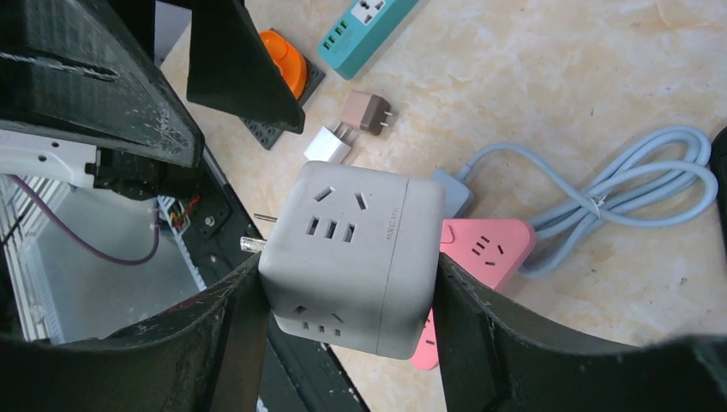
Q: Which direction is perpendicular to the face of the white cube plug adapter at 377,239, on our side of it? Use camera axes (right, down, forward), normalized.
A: x=0.01, y=-0.65, z=-0.76
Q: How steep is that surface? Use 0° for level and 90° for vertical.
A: 41 degrees
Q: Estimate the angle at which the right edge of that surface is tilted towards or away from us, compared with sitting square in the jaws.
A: 0 degrees
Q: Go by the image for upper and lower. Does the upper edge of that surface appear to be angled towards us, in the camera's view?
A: No
